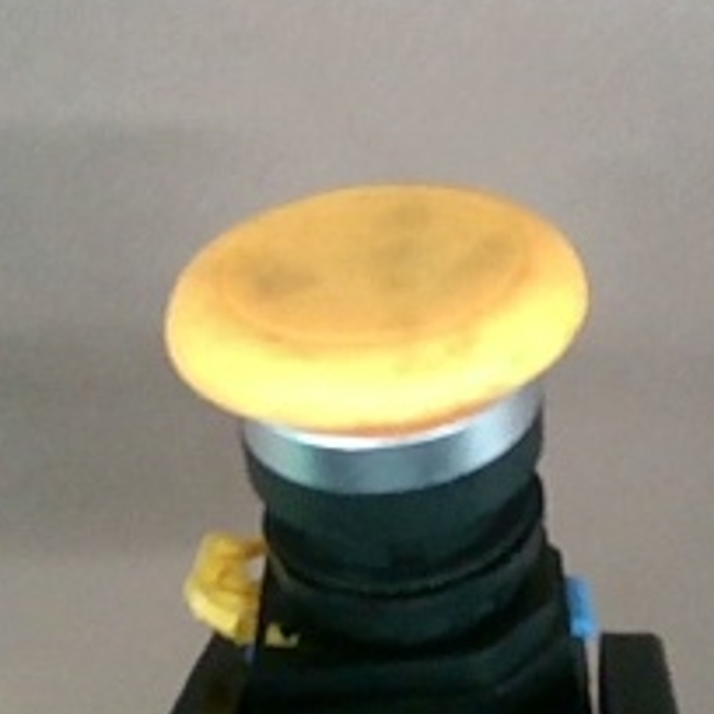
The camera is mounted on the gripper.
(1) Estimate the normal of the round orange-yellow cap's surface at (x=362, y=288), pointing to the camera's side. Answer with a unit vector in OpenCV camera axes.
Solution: [-0.13, -0.81, -0.57]
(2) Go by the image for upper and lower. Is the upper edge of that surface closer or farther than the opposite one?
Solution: farther
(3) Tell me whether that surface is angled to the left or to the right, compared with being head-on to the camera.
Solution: to the left
